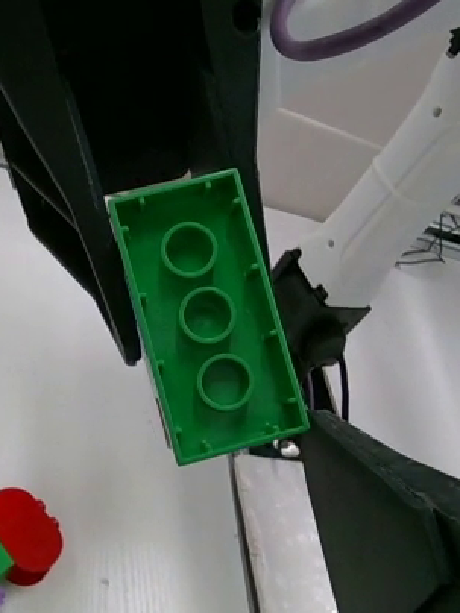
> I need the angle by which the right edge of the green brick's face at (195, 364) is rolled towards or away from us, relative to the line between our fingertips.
towards by 4°
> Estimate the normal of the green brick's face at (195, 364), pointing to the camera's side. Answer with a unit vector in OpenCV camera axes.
x=0.04, y=-0.22, z=-0.98
